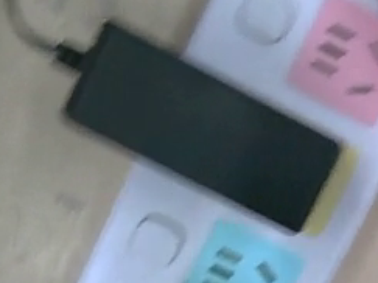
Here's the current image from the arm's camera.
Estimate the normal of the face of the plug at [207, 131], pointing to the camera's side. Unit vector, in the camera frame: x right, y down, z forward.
(-0.11, 0.01, -0.99)
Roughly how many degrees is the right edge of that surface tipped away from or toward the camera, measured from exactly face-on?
Toward by 5°.
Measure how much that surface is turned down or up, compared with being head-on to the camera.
Up by 1°.
